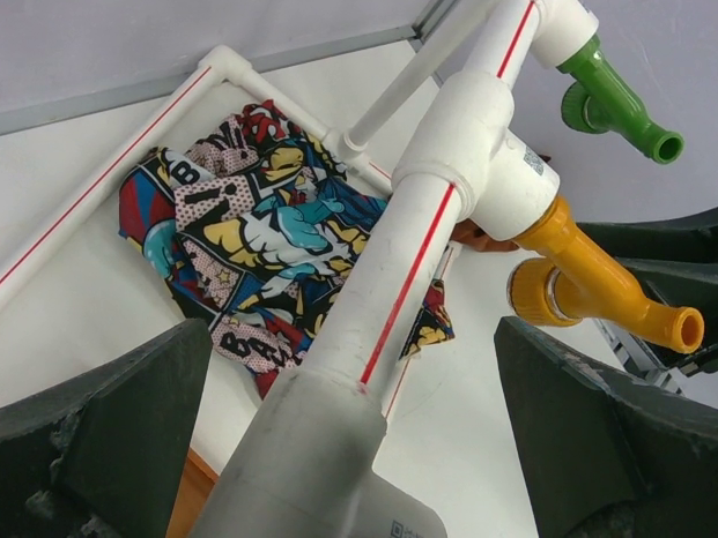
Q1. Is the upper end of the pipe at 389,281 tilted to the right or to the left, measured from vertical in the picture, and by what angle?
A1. 24 degrees right

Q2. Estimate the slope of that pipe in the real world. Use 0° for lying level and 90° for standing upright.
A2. 3 degrees

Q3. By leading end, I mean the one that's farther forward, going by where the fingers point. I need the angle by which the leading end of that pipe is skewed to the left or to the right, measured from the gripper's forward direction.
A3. 22 degrees right

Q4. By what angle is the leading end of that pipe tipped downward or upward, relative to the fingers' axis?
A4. 1 degree up

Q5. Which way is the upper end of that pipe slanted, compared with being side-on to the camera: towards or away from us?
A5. Away

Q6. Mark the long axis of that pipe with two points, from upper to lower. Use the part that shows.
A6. 435,175 and 343,386

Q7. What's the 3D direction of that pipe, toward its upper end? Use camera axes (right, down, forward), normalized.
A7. [0.36, -0.73, 0.57]

